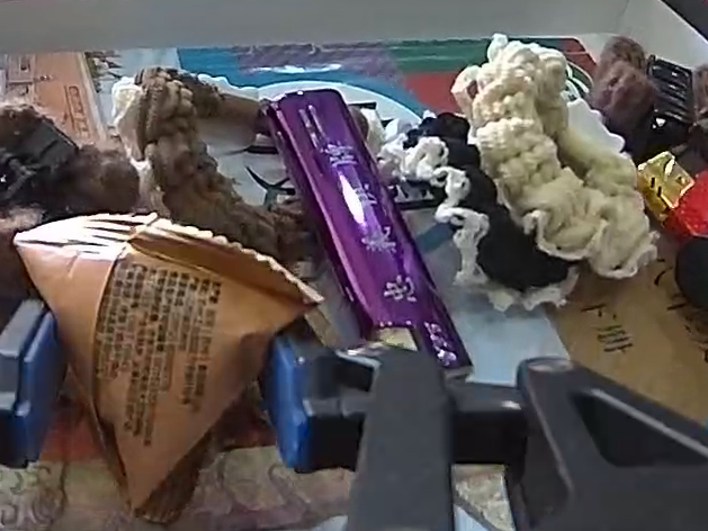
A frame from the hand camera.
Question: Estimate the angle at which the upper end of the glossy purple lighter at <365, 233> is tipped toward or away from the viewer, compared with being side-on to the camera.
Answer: away by 27°

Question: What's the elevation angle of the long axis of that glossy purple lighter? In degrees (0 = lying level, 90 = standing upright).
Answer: 11°

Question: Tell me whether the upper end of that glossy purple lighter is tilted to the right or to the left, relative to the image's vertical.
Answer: left

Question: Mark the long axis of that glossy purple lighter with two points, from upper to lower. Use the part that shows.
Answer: <294, 87> and <433, 380>

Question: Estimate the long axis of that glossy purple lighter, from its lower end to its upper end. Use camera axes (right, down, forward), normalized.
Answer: (-0.38, -0.83, 0.41)

